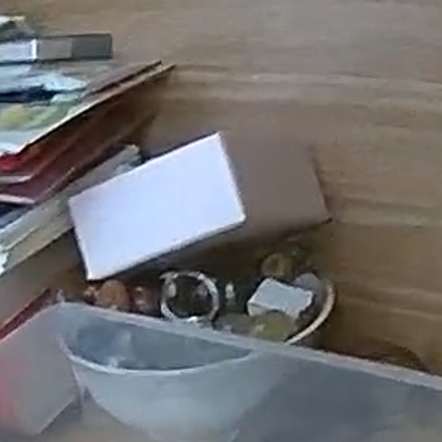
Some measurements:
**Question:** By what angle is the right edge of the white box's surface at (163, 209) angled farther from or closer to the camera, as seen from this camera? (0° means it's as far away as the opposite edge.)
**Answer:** 34 degrees closer

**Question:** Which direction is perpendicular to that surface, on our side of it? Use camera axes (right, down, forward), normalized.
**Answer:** [-0.51, 0.05, -0.86]

